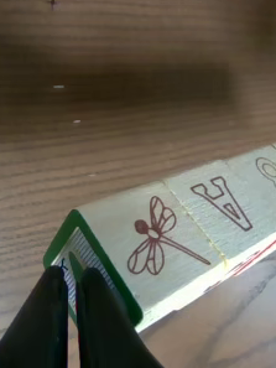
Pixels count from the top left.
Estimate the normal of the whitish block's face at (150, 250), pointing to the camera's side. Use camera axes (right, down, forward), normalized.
(0.41, -0.57, -0.71)
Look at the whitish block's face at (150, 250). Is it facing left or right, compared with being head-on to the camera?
right
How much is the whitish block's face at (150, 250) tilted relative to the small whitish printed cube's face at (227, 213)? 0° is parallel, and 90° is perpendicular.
1°
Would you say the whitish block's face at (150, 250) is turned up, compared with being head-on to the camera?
yep
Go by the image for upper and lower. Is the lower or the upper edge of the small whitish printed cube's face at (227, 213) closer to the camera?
lower
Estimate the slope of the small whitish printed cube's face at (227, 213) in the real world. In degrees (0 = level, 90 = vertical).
46°
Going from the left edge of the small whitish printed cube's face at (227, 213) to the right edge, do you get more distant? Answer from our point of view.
yep
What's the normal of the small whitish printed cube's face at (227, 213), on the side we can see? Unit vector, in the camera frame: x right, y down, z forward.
(0.43, -0.57, -0.71)
